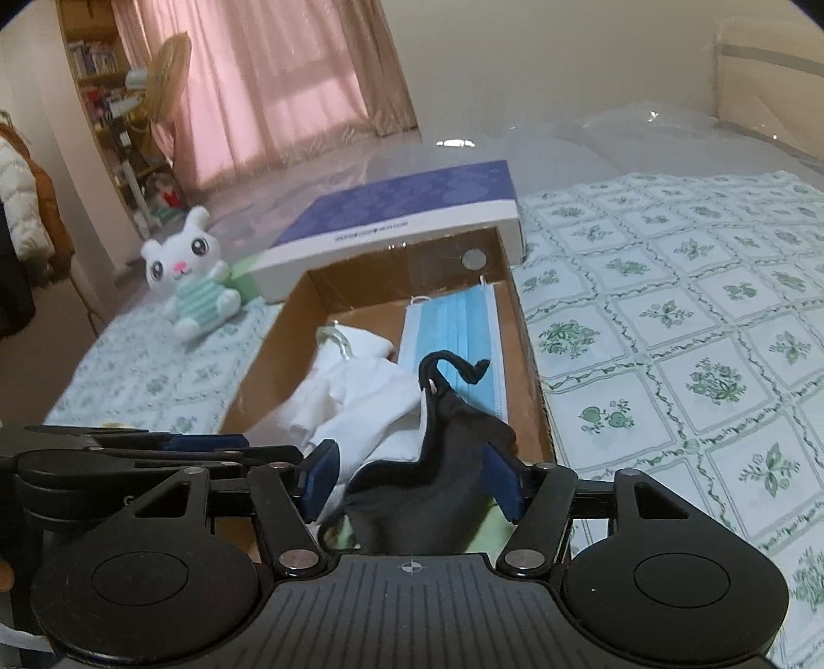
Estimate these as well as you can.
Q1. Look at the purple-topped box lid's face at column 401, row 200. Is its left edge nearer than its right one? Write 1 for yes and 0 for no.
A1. 0

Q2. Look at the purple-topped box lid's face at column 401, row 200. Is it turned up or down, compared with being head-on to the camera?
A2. up

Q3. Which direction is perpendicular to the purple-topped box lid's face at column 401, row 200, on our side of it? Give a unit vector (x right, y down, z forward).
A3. x=-0.26, y=-0.76, z=-0.59

